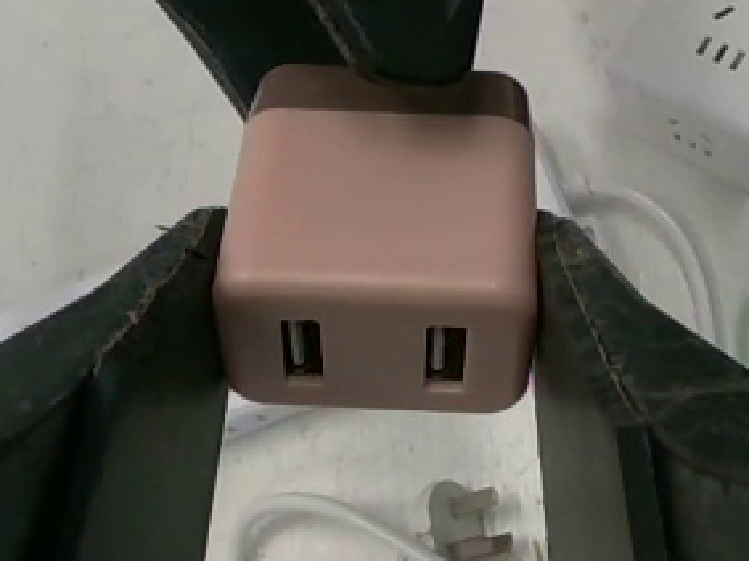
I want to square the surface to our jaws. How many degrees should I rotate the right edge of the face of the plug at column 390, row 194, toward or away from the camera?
turn it toward the camera by 1 degree
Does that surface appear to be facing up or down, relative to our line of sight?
up
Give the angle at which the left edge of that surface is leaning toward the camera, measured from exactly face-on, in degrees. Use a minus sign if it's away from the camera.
0
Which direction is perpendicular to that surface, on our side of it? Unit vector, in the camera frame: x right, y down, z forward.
(-0.02, -0.59, -0.81)
